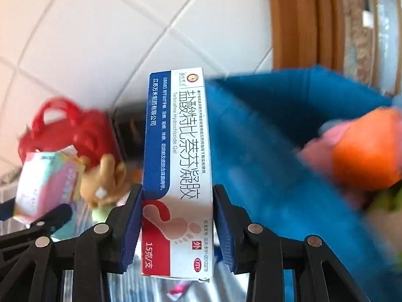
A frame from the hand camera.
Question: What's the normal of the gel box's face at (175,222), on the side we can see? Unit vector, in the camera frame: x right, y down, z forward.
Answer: x=0.00, y=-0.36, z=-0.93

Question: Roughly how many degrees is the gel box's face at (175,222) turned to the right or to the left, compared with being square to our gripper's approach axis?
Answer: to the left by 8 degrees

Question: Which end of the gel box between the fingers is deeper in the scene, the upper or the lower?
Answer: the upper end

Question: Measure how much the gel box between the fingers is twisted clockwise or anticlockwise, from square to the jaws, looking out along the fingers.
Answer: 0 degrees

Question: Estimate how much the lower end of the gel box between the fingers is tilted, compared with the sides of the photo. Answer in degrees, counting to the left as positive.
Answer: 0

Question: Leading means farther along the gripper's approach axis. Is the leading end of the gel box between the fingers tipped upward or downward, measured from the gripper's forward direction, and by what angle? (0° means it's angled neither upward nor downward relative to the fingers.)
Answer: upward by 52 degrees

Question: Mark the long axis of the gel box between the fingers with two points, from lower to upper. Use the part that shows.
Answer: (178,282) and (177,68)

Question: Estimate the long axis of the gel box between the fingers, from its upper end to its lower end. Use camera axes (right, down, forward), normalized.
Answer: x=0.05, y=0.94, z=-0.33

